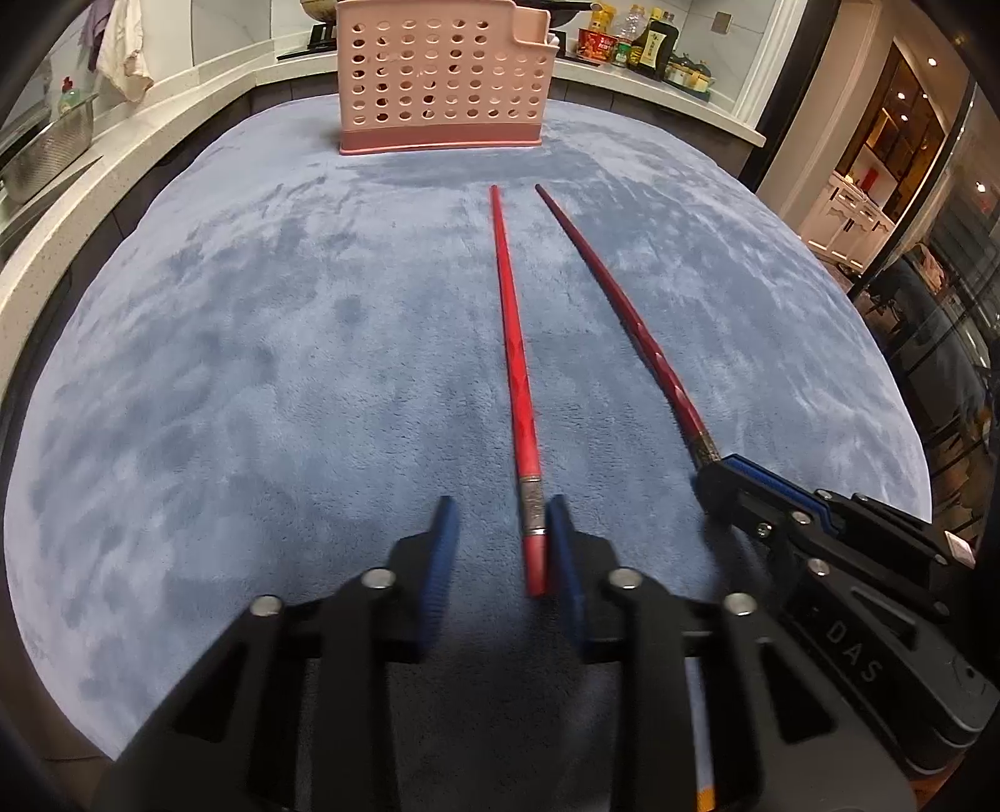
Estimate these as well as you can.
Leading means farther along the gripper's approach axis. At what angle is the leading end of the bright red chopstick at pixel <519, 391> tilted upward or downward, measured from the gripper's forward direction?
43 degrees upward
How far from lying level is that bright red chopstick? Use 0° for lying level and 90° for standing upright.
1 degree
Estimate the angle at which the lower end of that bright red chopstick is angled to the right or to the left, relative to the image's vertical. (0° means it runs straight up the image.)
7 degrees to the right
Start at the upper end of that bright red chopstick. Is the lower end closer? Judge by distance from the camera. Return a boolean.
true
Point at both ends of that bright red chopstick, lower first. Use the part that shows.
<541, 597> and <493, 185>
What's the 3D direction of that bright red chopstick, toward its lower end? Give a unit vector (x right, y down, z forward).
(0.07, 0.85, -0.52)
